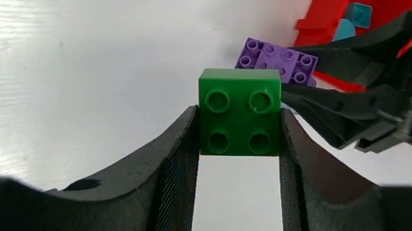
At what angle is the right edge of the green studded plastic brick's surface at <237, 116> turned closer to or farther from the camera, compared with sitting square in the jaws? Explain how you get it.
Normal (right, down, forward): x=-0.16, y=0.27, z=-0.95
Line between the fingertips: x=0.99, y=0.02, z=-0.14
Result: 1° closer
